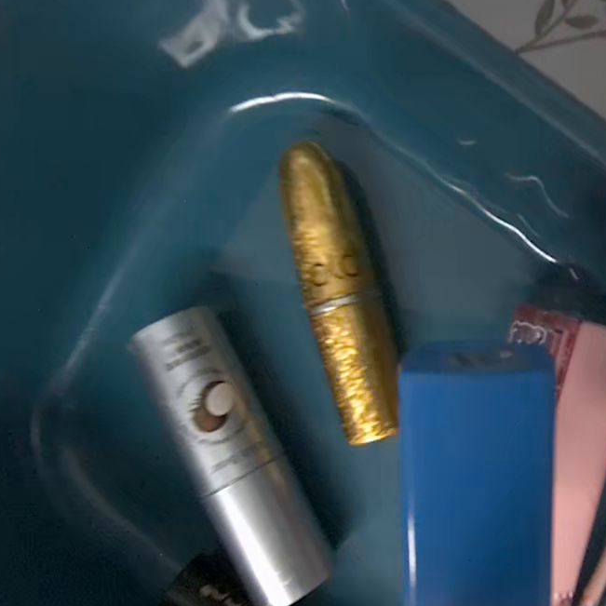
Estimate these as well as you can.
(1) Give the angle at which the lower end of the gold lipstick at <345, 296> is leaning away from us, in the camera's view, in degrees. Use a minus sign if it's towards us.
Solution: -5
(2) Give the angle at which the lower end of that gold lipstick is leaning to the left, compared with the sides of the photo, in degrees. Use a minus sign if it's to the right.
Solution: -15
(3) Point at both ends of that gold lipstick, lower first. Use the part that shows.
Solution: <384, 440> and <303, 143>
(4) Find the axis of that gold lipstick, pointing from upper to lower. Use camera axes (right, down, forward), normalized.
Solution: [0.27, 0.96, -0.08]
